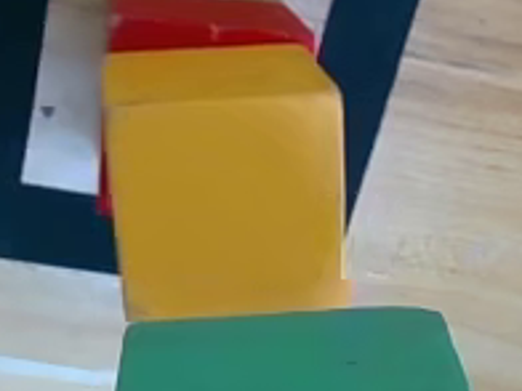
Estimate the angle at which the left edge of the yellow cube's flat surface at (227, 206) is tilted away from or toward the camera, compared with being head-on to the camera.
7° toward the camera
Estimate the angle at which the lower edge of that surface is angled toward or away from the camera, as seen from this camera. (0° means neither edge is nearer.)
18° away from the camera
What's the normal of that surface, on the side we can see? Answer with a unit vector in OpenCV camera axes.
(0.14, 0.30, -0.94)
